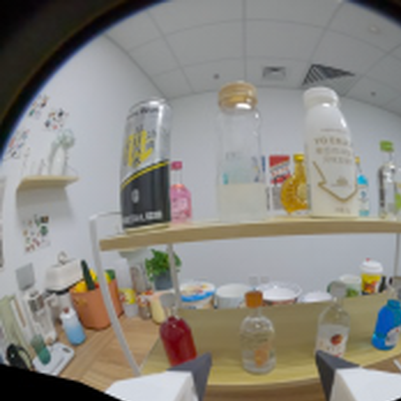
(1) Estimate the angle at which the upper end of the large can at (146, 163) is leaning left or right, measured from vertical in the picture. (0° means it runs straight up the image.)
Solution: right by 4°
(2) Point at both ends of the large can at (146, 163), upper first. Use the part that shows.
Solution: (154, 100) and (146, 229)
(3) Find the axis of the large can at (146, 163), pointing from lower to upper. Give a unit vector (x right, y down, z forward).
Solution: [-0.04, -1.00, 0.06]
